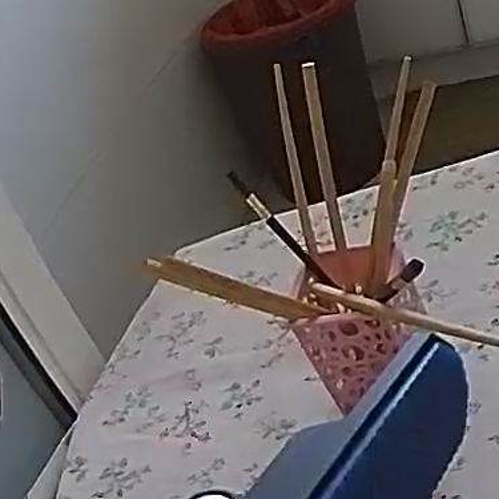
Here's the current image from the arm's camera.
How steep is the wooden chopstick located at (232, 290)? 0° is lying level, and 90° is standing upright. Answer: 53 degrees
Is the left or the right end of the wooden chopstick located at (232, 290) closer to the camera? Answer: left
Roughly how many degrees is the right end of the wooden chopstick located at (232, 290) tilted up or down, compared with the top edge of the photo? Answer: 18 degrees down
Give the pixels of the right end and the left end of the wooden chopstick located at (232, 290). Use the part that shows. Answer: (322, 318) and (144, 259)
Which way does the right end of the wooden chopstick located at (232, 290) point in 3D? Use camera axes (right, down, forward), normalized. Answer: (0.77, 0.25, 0.59)
